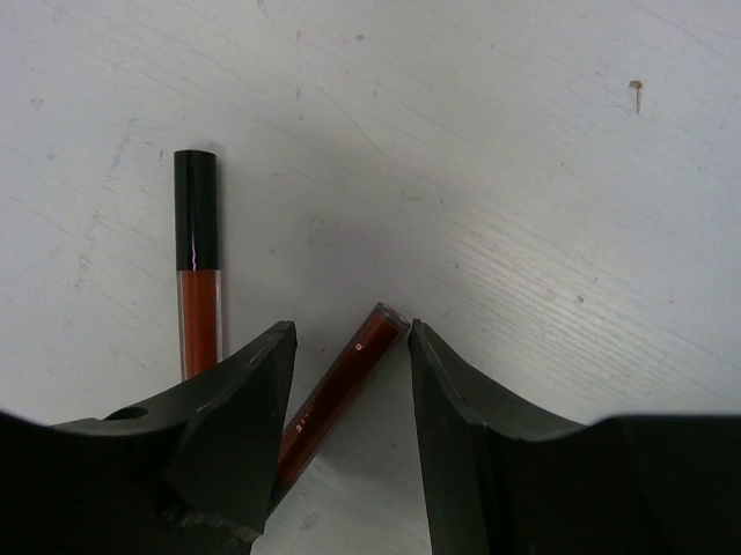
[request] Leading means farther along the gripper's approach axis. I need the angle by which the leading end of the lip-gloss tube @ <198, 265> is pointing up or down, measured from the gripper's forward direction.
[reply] Up by 45°.
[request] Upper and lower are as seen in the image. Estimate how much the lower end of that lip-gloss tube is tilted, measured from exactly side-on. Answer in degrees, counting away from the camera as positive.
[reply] 3
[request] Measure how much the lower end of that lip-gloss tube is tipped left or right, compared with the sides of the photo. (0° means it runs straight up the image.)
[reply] Right by 2°.
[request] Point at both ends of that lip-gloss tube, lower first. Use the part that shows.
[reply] <201, 376> and <194, 150>
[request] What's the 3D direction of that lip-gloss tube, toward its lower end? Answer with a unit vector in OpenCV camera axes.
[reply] [0.00, 1.00, 0.08]
